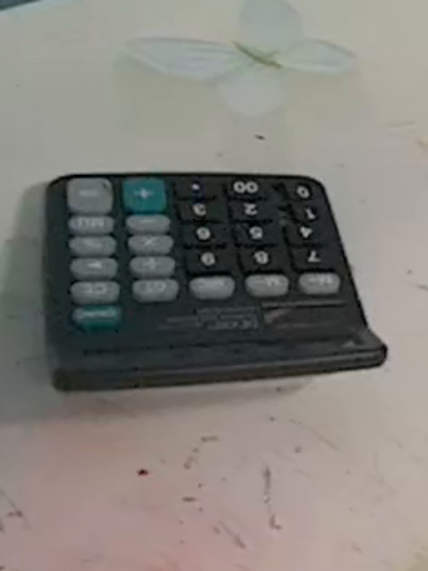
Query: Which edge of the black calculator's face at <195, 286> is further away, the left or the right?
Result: The right edge
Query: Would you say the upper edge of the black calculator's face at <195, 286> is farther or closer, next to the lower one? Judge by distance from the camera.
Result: Farther
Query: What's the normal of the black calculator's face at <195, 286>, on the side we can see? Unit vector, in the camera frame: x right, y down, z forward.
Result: x=0.12, y=-0.78, z=-0.61
